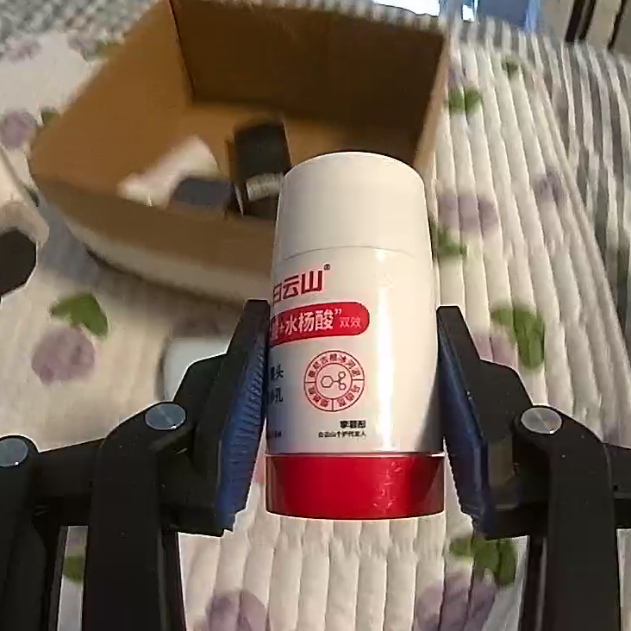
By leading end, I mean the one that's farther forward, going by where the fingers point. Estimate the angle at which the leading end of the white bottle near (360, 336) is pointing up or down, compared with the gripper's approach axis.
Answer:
up by 45 deg
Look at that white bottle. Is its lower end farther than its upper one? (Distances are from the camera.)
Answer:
no
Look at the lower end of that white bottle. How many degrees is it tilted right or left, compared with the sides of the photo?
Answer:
0 deg
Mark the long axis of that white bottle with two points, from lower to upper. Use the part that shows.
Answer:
(359, 518) and (360, 152)
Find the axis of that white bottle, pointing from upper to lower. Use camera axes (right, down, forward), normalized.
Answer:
x=-0.03, y=0.96, z=-0.27
